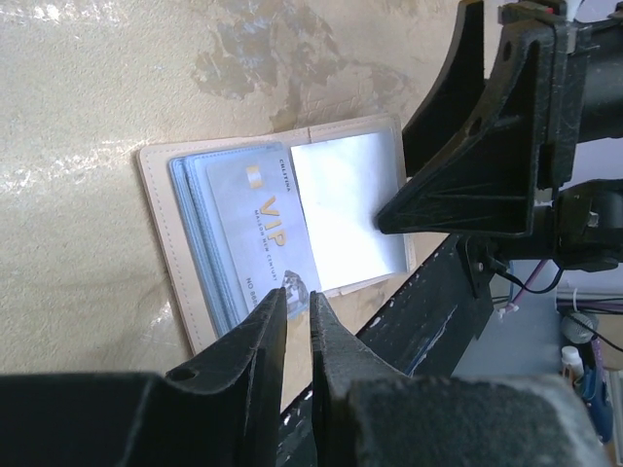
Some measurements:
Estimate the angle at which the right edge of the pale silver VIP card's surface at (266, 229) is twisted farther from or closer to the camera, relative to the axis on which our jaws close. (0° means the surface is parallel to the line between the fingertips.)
farther from the camera by 46 degrees
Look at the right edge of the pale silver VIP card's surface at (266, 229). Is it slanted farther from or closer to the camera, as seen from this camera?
farther from the camera
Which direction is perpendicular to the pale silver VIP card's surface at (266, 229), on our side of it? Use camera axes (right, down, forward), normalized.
[0.72, -0.06, -0.69]
